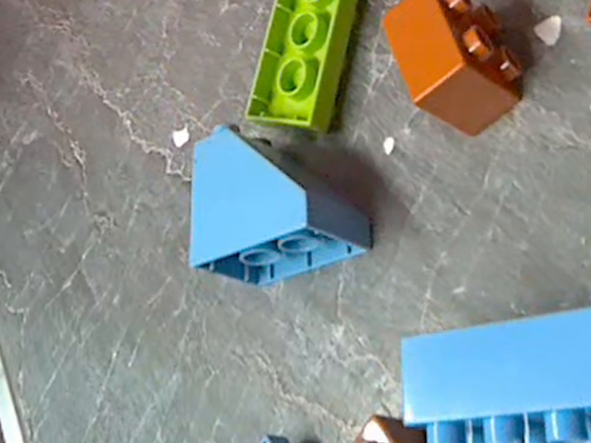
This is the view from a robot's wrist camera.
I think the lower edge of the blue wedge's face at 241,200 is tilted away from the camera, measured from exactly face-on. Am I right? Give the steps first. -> Normal (right, down, forward): (-0.65, -0.22, -0.73)
Result: no
